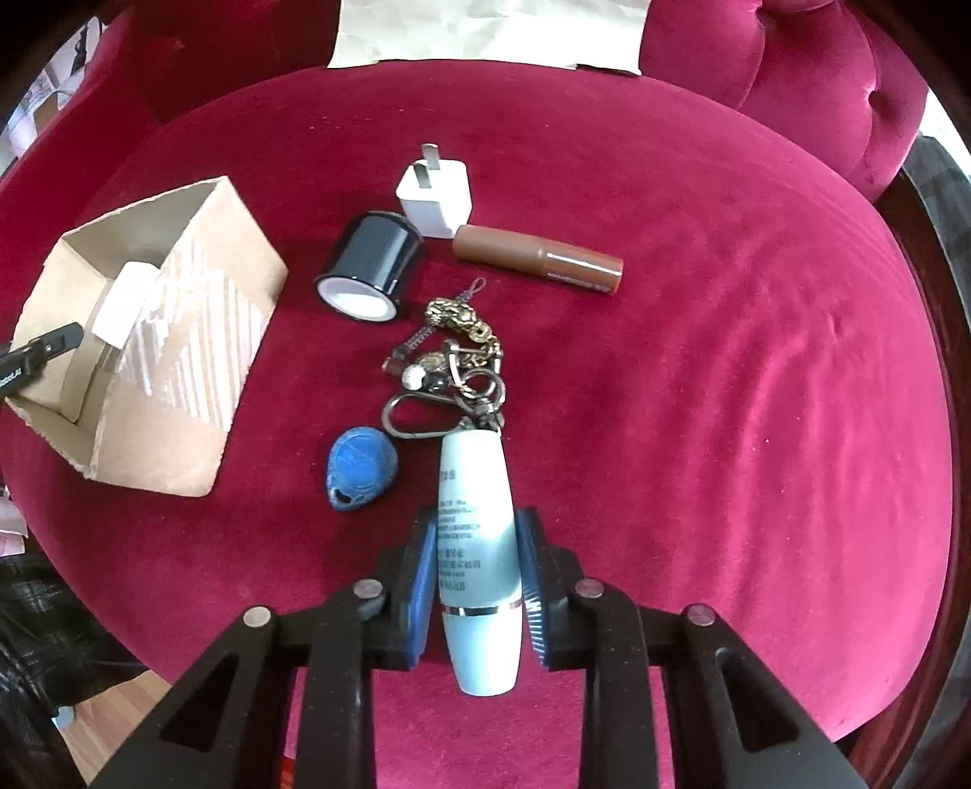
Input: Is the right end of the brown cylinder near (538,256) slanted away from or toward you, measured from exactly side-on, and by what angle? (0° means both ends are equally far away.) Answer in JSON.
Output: {"direction": "toward", "degrees": 5}
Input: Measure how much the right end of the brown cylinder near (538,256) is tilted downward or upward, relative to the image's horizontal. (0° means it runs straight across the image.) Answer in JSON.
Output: {"direction": "down", "degrees": 14}
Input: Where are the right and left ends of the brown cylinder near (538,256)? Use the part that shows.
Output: (620,279) and (454,239)
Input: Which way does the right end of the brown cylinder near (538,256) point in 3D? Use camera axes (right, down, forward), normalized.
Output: x=0.96, y=0.27, z=-0.12
